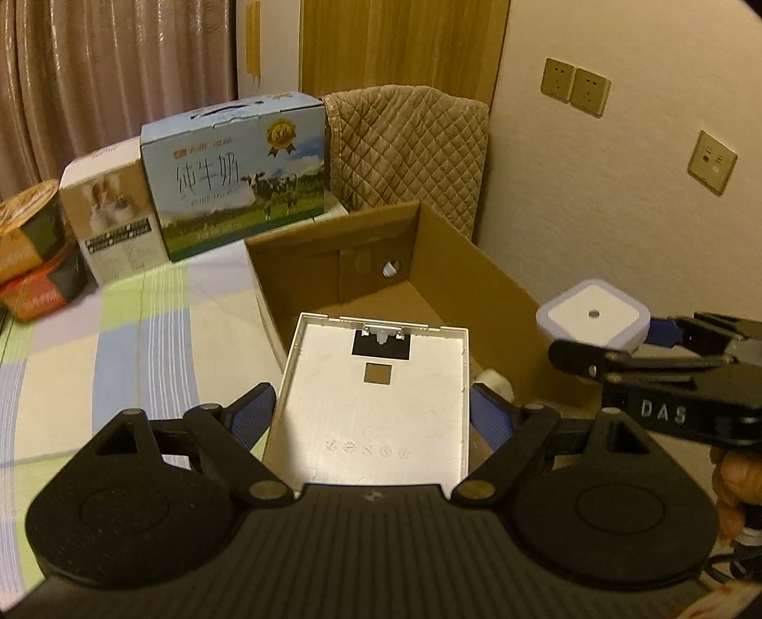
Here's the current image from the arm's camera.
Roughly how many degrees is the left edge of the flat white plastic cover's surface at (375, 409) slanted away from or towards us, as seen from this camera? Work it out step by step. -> Normal (right, down, forward): (0.00, -0.61, -0.80)
Result: 0 deg.
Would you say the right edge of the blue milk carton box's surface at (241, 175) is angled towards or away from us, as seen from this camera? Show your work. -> Normal (right, down, forward): (0.55, 0.63, -0.54)
Result: Away.
